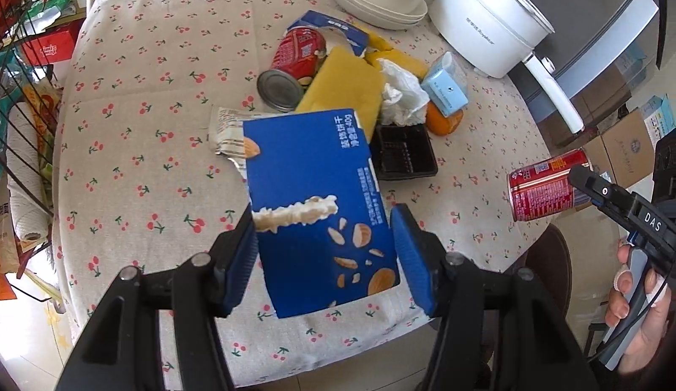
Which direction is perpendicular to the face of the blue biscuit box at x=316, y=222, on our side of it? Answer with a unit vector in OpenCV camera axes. [0.20, -0.16, -0.97]
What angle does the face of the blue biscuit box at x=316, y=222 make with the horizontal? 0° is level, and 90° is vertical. 10 deg.
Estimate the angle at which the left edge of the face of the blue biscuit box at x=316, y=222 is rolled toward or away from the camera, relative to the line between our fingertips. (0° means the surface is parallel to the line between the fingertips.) Toward the camera by 9 deg.
